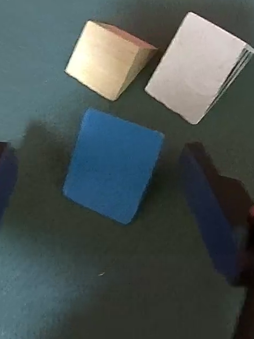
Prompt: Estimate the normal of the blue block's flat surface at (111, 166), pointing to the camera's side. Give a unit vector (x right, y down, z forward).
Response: [-0.27, 0.34, -0.90]

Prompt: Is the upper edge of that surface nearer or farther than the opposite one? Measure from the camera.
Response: Nearer

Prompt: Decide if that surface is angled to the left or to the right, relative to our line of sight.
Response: To the left

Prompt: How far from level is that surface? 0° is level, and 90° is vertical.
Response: 44 degrees

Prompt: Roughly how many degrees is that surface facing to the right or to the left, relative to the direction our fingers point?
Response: 22 degrees to the left

